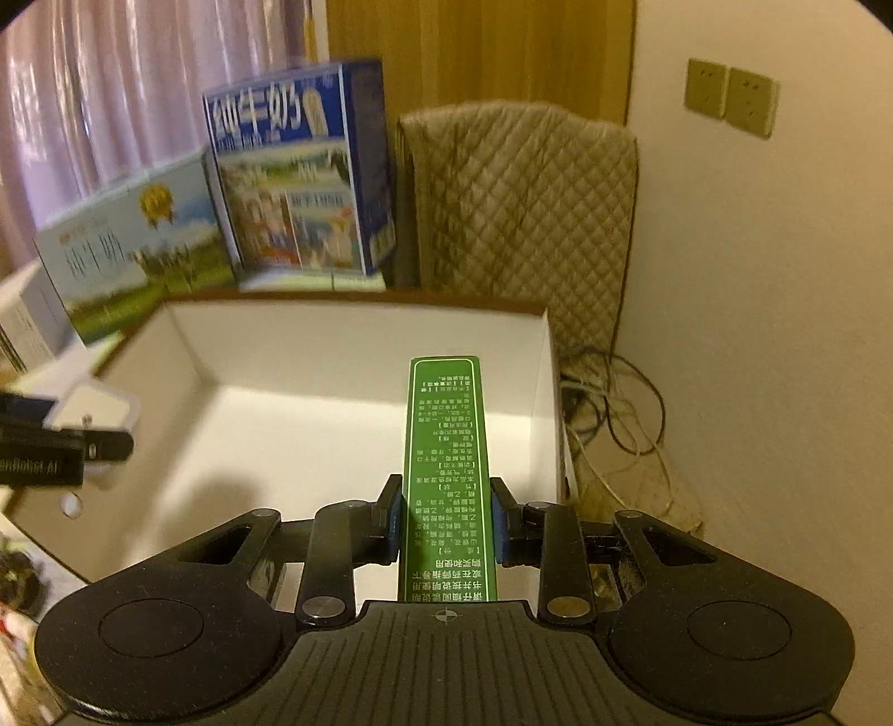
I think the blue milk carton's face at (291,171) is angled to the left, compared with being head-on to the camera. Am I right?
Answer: Yes.
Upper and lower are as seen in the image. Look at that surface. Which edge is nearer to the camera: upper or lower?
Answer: Upper.
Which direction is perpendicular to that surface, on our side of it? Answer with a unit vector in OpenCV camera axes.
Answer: [-0.27, 0.64, -0.72]
